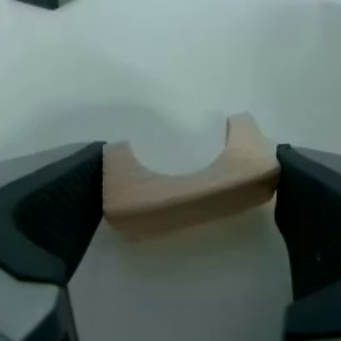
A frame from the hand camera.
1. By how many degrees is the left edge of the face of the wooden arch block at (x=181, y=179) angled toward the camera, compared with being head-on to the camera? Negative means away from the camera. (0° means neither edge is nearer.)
-3
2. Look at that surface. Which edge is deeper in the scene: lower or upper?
the upper edge
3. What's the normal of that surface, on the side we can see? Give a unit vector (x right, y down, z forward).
(-0.07, -0.52, -0.85)
